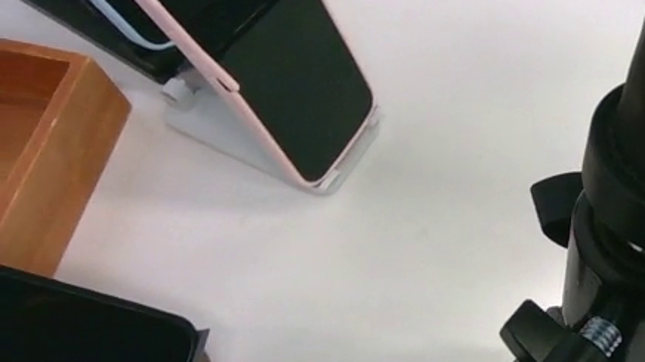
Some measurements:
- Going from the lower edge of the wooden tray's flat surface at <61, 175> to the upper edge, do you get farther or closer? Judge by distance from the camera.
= closer
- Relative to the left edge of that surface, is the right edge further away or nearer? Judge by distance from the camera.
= further away
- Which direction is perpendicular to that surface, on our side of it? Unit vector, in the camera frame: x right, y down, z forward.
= [0.95, 0.15, -0.29]
